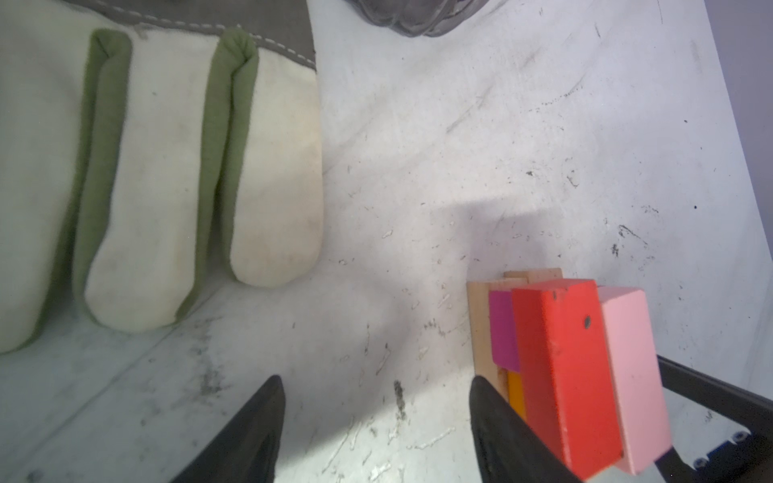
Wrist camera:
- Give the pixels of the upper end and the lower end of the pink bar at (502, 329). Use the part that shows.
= (498, 290) and (507, 371)
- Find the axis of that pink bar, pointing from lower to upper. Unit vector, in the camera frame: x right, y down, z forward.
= [-0.06, -0.99, 0.14]
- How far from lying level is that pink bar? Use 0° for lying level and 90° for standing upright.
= 2 degrees.
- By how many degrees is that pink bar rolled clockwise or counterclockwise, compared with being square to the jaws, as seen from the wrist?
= 3 degrees counterclockwise.
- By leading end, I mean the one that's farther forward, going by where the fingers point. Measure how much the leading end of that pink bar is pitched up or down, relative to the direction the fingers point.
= 55 degrees up.
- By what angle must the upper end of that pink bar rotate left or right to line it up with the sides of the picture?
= Turn it 6 degrees right.
